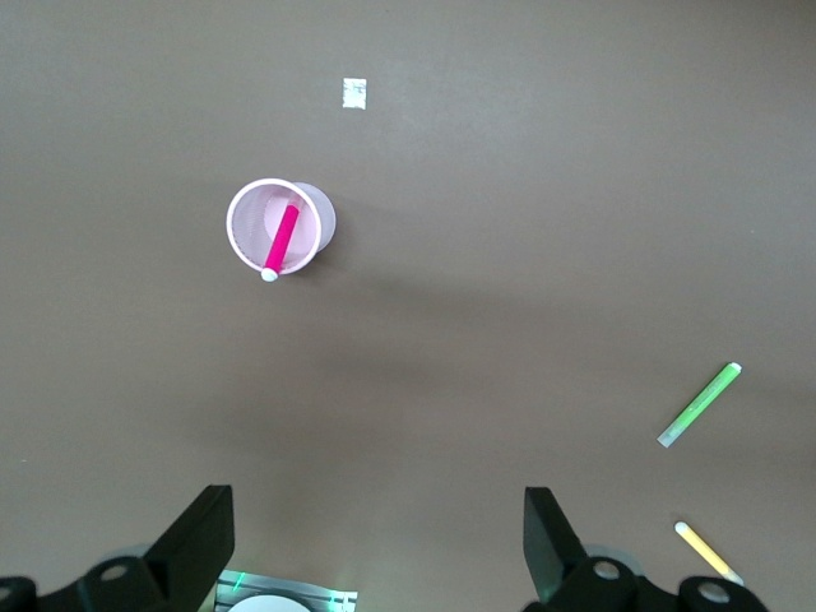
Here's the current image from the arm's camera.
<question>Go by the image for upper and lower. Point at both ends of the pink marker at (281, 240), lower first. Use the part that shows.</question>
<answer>(267, 281) and (296, 200)</answer>
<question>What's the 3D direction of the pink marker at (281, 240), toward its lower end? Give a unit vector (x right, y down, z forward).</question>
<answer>(-0.10, 0.79, -0.60)</answer>
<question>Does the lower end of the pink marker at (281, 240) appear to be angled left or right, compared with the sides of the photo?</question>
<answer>left</answer>
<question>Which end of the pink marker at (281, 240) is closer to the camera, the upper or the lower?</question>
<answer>lower</answer>
